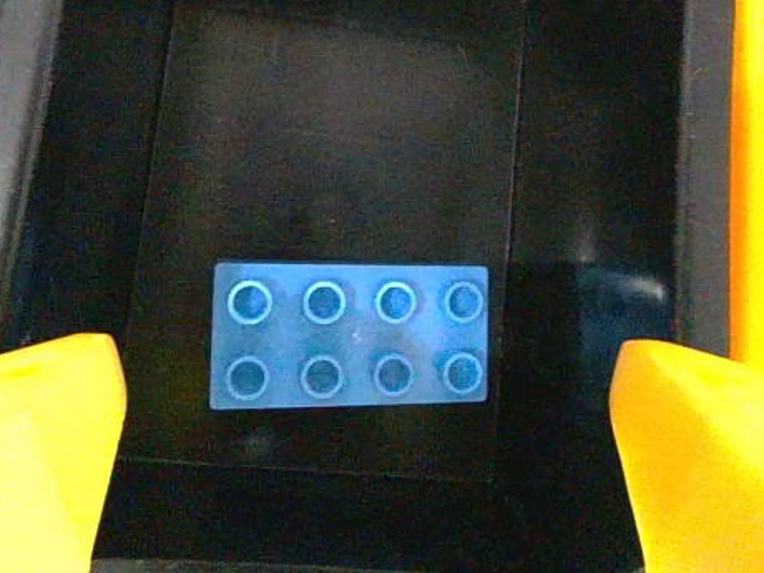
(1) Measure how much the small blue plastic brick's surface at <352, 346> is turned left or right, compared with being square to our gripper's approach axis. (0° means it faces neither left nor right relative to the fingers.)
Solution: Right by 11 degrees
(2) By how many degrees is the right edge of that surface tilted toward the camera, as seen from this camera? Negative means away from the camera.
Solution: -7
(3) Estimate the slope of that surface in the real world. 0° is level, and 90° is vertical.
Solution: 2 degrees
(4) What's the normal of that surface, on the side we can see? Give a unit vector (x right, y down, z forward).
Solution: [0.17, 0.06, -0.98]
